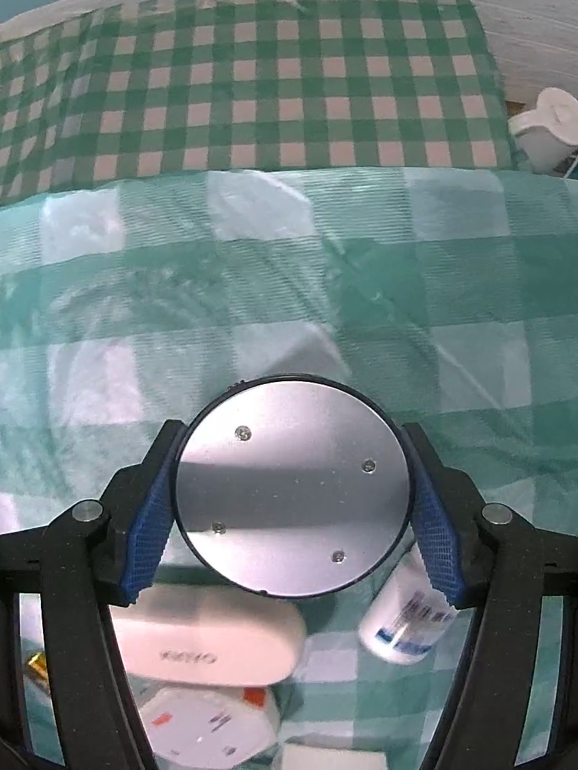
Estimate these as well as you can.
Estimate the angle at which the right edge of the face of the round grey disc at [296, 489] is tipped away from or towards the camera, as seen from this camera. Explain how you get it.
Normal (right, down, forward): [-0.02, -0.05, -1.00]
Result: 0°

